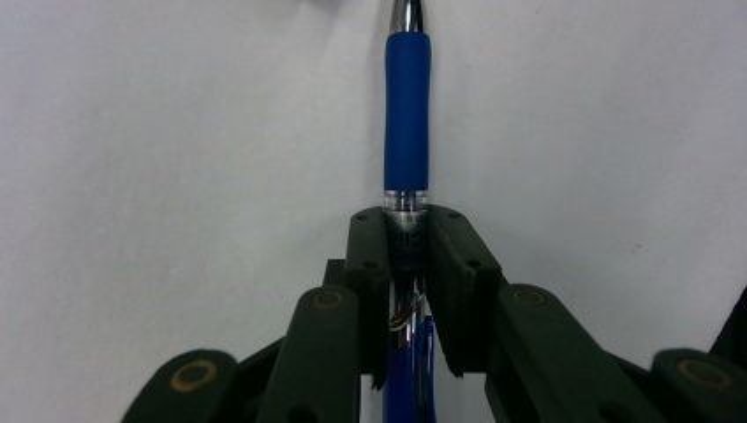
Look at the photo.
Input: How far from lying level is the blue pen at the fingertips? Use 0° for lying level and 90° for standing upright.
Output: 1°
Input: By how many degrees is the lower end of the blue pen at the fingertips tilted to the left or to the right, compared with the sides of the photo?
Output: Right by 2°
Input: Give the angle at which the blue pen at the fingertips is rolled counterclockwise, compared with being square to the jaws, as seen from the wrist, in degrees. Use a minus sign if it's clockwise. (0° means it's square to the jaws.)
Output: 2
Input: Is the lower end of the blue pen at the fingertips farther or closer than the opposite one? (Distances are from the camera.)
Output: Farther
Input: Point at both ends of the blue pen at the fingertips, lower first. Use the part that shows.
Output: (413, 422) and (402, 0)
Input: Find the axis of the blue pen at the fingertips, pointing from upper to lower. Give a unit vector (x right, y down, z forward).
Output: [0.04, 0.99, 0.16]
